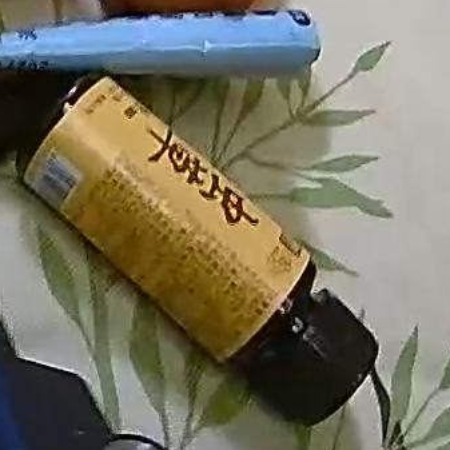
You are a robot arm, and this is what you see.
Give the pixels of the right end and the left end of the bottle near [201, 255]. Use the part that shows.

[344, 403] and [50, 110]

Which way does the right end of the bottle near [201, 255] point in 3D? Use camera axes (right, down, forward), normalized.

[0.72, 0.68, 0.10]

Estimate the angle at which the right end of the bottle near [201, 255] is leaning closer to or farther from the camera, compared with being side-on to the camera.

farther from the camera by 7 degrees

